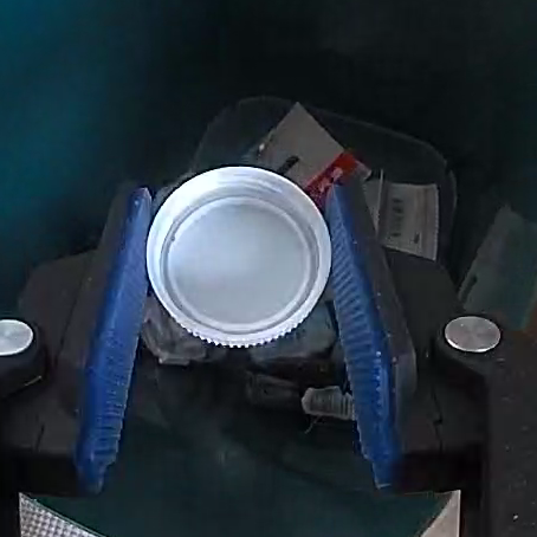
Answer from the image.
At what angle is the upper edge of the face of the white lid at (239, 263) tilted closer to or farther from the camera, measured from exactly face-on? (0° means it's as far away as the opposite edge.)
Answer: farther by 3 degrees
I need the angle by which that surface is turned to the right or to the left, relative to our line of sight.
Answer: left by 6 degrees
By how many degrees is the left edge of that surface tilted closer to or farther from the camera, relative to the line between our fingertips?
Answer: farther by 7 degrees
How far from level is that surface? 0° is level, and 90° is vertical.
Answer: 7 degrees
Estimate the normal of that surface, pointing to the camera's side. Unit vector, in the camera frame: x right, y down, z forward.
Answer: (-0.07, -0.05, -1.00)
